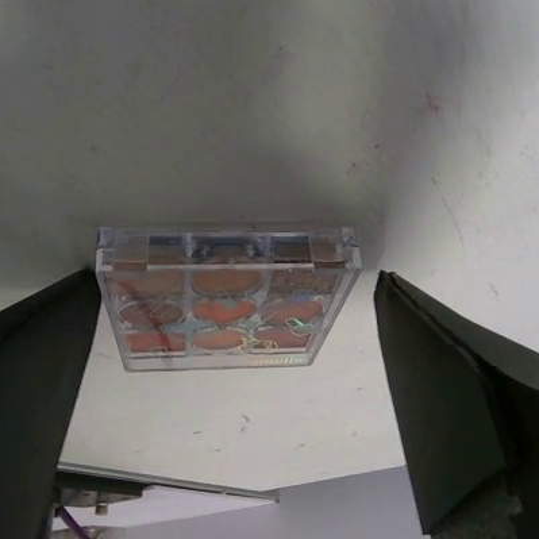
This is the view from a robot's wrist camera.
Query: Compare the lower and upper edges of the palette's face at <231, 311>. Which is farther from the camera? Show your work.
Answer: Normal (right, down, forward): [0.10, 0.85, -0.51]
Result: lower
